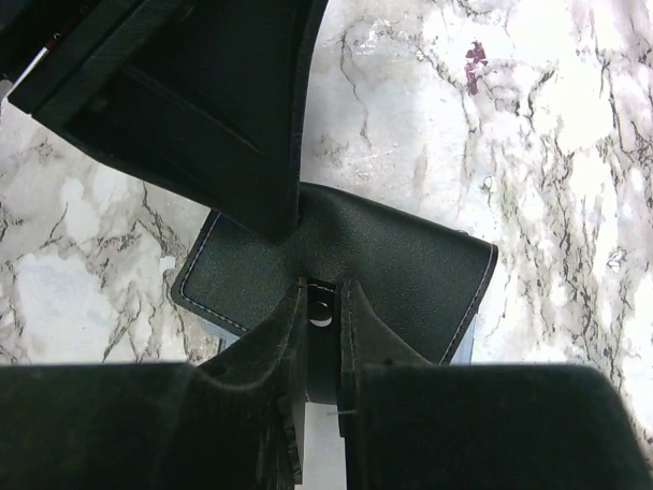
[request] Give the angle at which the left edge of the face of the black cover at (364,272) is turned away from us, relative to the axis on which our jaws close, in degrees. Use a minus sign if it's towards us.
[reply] -3
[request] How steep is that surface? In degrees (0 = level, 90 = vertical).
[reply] 1°
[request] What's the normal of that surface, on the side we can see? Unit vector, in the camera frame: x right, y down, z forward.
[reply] x=-0.01, y=-0.03, z=-1.00
